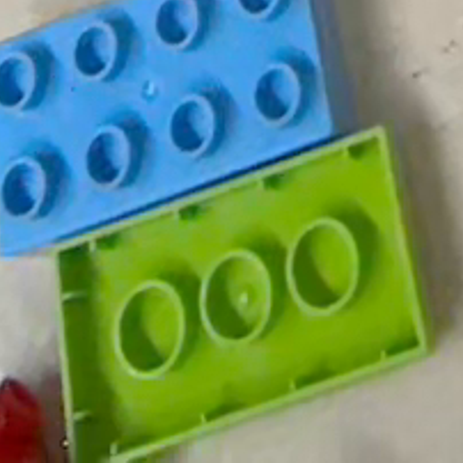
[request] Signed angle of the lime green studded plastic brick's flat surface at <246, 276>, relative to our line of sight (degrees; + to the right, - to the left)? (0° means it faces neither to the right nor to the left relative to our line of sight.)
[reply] -17
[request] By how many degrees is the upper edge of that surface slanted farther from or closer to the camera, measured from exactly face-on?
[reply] Farther from the camera by 1°.
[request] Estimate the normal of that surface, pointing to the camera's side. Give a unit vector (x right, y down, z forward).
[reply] (-0.31, -0.03, -0.95)
